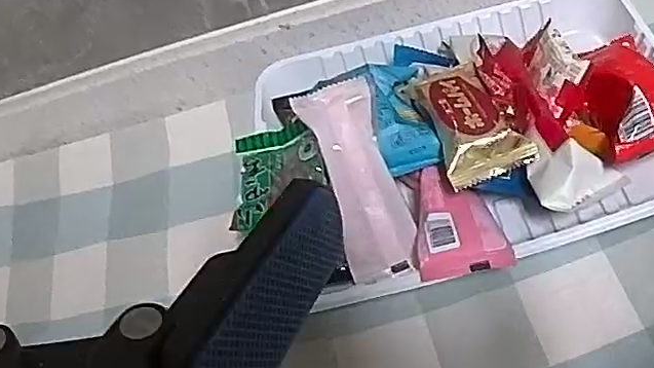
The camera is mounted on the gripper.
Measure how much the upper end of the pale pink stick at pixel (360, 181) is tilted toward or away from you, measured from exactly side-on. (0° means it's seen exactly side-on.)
toward by 13 degrees
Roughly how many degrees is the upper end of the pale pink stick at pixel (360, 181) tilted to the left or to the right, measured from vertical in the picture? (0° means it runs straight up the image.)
left by 18 degrees
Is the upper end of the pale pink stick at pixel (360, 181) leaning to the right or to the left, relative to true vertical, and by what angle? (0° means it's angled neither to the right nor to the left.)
right by 10 degrees
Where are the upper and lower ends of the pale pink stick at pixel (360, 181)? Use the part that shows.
(331, 83) and (394, 278)
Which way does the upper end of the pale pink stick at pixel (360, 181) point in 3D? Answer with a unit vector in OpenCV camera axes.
x=-0.30, y=-0.93, z=-0.21
